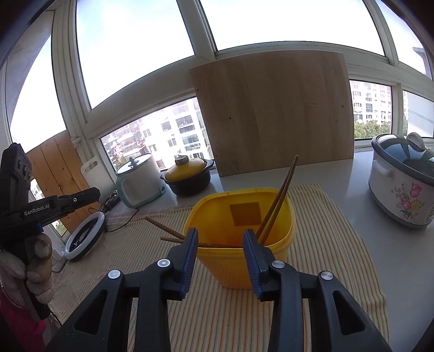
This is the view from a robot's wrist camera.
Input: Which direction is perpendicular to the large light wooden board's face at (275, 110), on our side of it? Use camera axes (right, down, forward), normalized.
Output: [-0.16, 0.44, -0.89]
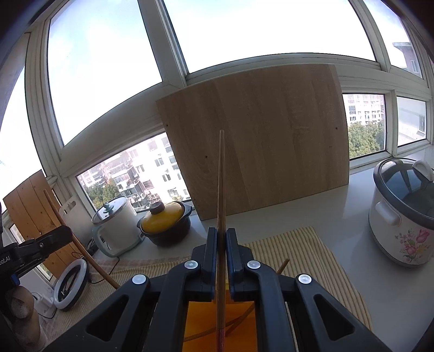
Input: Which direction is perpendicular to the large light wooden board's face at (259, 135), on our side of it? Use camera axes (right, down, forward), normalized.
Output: [-0.07, 0.36, -0.93]
